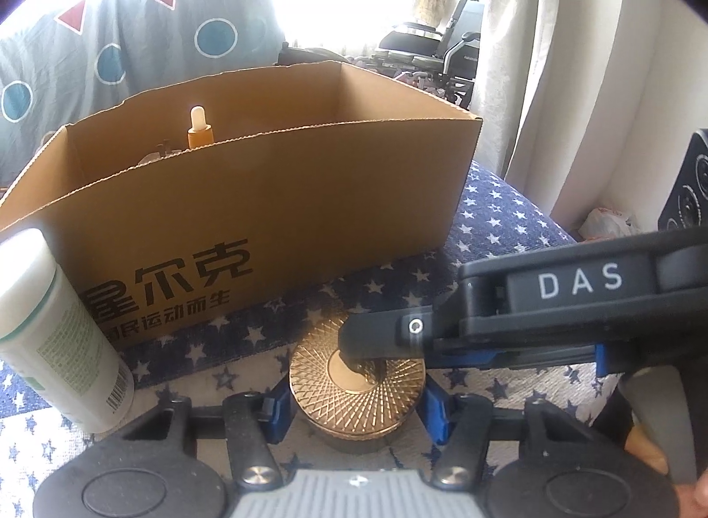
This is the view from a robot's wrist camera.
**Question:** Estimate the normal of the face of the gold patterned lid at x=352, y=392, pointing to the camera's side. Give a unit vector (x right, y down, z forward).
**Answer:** (-0.01, -0.69, -0.72)

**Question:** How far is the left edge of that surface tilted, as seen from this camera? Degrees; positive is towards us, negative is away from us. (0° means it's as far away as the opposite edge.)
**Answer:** -1

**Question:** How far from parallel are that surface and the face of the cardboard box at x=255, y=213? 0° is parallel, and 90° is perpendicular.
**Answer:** 90°

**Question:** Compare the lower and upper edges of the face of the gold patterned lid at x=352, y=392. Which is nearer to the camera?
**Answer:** lower

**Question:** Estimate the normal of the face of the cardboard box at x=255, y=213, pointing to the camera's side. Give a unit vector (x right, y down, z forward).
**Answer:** (0.45, 0.64, -0.62)

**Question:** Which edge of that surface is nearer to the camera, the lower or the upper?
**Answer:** upper

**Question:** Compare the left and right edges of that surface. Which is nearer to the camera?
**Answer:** left

